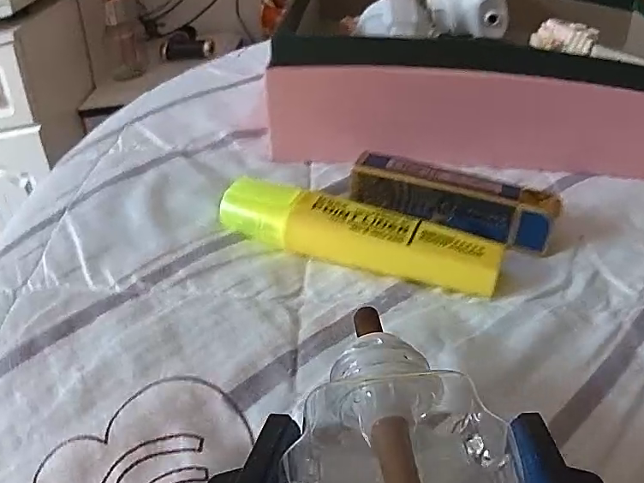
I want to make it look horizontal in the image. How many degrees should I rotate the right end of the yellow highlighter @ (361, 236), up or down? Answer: Turn it up by 15°
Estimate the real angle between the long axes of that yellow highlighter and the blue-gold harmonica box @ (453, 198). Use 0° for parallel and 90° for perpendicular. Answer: 1°
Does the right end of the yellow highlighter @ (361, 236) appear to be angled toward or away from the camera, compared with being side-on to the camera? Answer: Toward
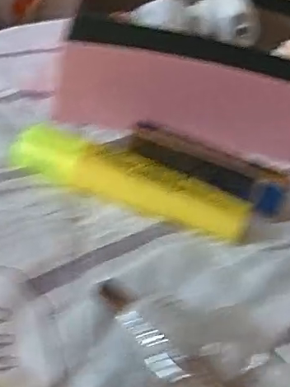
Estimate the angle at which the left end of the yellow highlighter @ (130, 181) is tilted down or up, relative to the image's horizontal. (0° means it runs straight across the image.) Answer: Up by 20°
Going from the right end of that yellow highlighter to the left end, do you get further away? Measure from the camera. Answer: Yes
